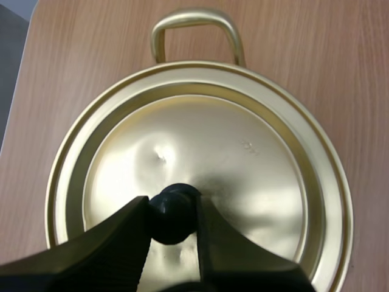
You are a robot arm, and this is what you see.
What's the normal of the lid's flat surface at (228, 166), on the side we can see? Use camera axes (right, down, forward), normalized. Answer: [-0.20, -0.13, -0.97]
